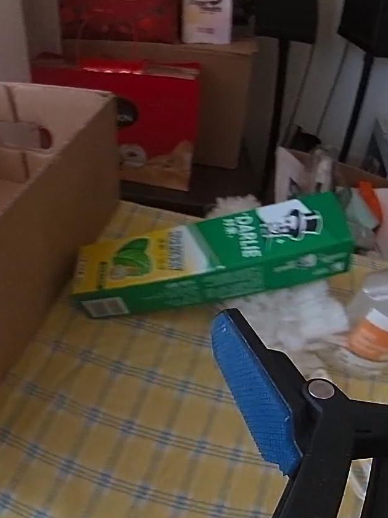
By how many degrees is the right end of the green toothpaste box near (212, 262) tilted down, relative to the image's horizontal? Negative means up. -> -13
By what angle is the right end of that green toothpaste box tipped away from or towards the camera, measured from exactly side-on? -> 5° towards
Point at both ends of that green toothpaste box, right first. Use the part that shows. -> (350, 227) and (71, 290)
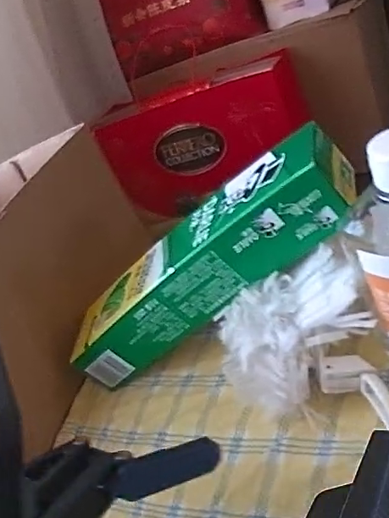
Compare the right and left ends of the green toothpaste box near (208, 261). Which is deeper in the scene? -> Left
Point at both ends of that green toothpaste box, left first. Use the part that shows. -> (84, 377) and (343, 155)
